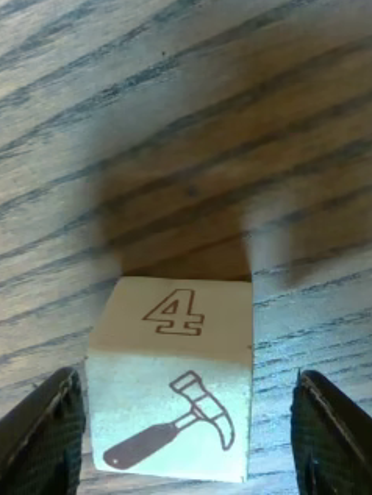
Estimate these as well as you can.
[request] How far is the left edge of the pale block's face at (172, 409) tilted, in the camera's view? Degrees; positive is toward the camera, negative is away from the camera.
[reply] -7
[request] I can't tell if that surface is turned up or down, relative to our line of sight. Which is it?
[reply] Down.
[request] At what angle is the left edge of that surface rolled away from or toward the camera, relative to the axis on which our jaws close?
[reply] Away from the camera by 4°.
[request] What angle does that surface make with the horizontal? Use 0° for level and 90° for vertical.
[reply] 11°.
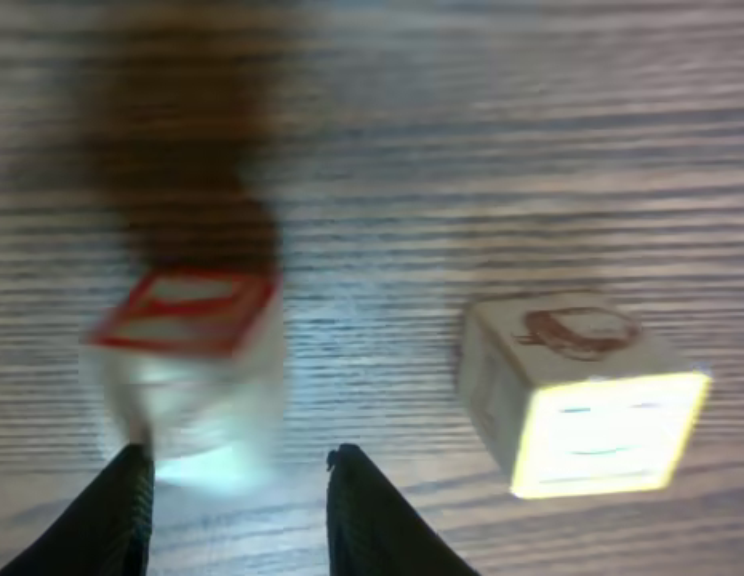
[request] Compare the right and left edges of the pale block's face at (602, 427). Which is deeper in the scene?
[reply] The right edge.
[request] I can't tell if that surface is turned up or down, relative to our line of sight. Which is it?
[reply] Down.
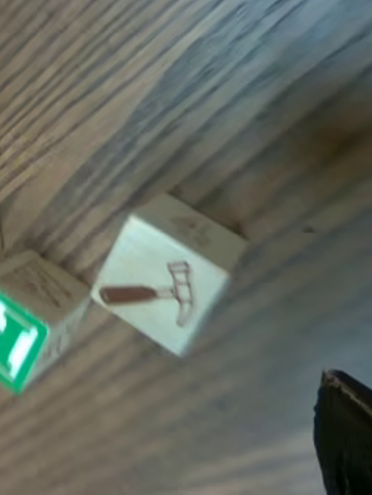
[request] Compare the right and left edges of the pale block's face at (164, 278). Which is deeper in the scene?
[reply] The left edge.
